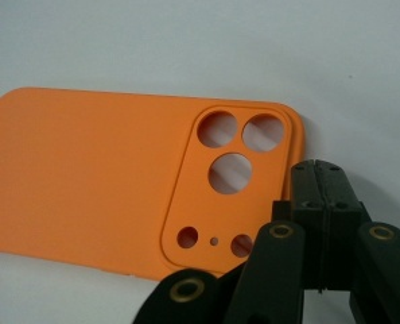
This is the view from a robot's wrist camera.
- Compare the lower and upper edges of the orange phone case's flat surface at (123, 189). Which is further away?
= the upper edge
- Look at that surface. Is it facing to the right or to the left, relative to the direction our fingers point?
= to the left
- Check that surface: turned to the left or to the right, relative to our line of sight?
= to the left
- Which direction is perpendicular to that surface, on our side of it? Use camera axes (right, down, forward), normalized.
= x=-0.40, y=-0.33, z=-0.86
